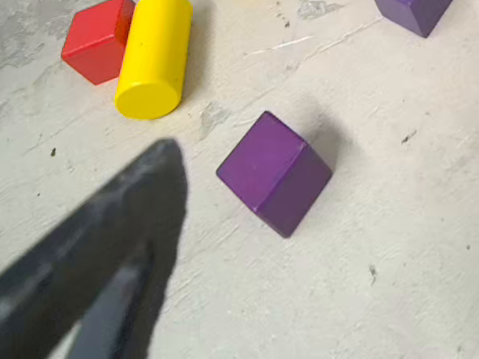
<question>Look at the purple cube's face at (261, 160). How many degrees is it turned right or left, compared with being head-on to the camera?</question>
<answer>left by 29 deg</answer>
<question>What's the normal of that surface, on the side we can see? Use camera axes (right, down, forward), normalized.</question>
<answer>x=-0.47, y=-0.37, z=-0.80</answer>
